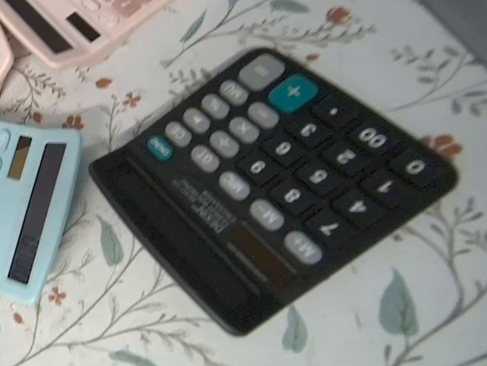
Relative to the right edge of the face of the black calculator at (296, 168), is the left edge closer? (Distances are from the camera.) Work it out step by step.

Normal (right, down, forward): (0.19, -0.39, -0.90)
Result: Yes

